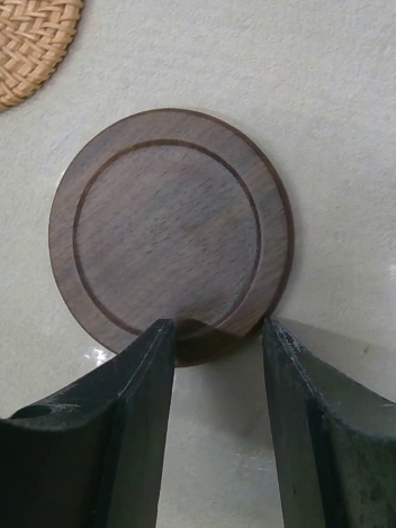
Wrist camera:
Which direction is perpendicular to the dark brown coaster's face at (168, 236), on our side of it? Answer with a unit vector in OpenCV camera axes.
(-0.28, 0.02, -0.96)
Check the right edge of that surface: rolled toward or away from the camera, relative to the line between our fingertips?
toward the camera
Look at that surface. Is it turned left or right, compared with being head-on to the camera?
left
